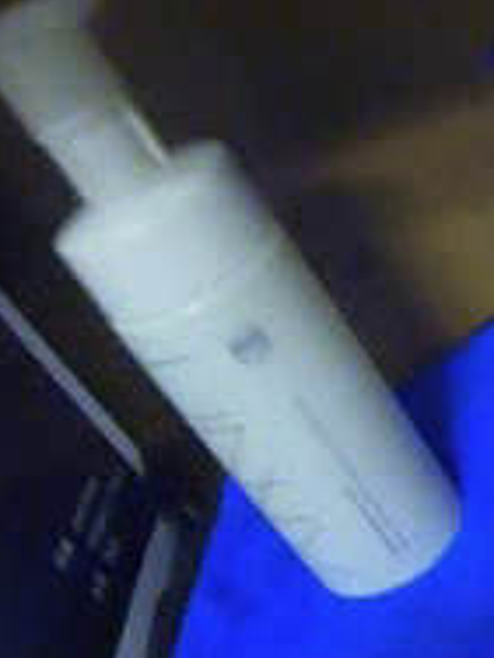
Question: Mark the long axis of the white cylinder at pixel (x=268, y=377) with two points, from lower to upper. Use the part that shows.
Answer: (x=413, y=576) and (x=127, y=176)

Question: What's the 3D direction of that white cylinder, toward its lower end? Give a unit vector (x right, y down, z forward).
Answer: [0.49, 0.80, 0.35]

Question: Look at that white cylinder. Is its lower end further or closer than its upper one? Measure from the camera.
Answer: further

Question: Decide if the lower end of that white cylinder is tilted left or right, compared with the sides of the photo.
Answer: right

